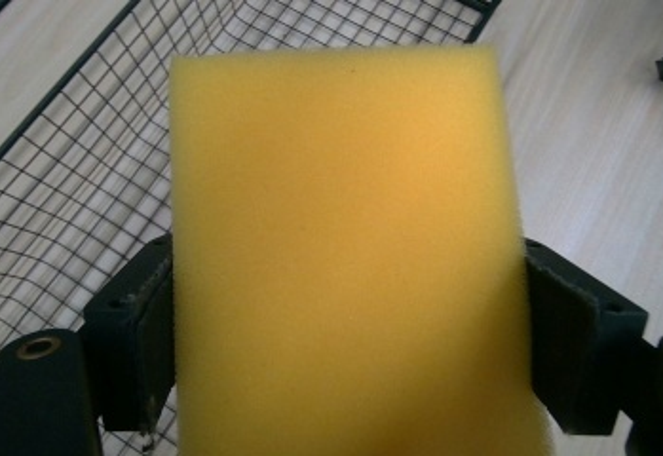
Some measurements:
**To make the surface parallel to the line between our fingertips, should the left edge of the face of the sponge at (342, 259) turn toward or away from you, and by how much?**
Turn it away from me by 2 degrees.

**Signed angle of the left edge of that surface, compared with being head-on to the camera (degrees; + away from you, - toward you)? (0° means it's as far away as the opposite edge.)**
-8

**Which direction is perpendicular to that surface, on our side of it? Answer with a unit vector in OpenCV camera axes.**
x=0.10, y=-0.10, z=-0.99

